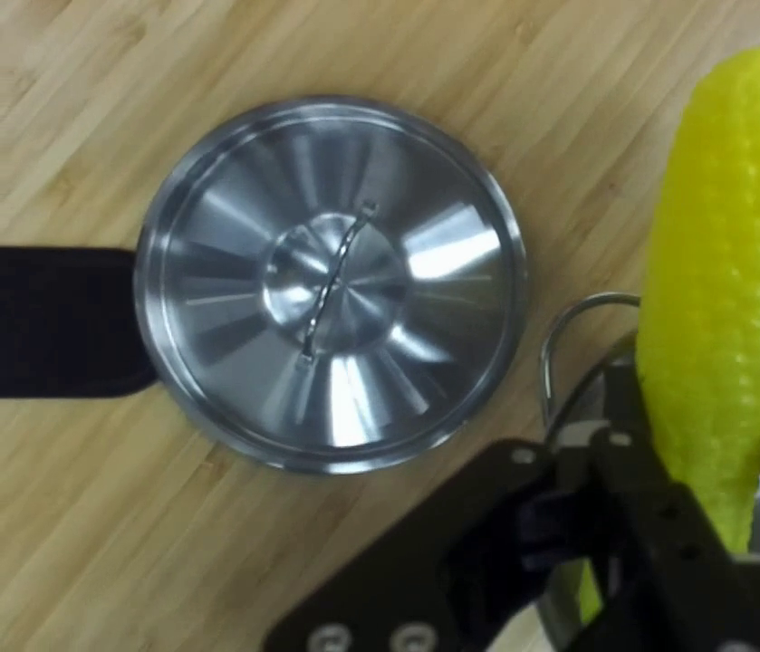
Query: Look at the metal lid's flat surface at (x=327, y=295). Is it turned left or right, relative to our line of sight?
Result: Left.
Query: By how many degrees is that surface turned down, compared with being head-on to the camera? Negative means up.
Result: -3
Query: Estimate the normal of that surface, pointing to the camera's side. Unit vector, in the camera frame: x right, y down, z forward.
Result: x=-0.17, y=0.00, z=-0.98
